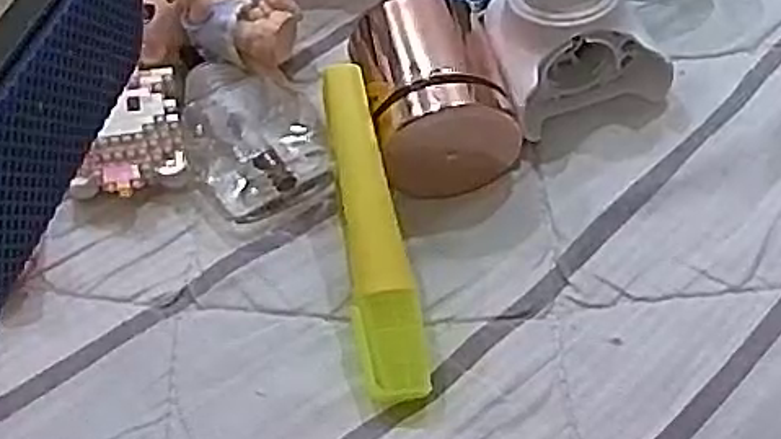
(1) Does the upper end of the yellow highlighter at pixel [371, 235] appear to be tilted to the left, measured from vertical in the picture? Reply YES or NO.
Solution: YES
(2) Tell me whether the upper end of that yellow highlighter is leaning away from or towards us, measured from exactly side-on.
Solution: Away.
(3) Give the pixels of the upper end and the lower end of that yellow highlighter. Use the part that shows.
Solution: [341, 63] and [408, 404]
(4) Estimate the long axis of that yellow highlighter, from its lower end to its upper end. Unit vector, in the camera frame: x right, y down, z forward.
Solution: (-0.16, -0.92, 0.35)
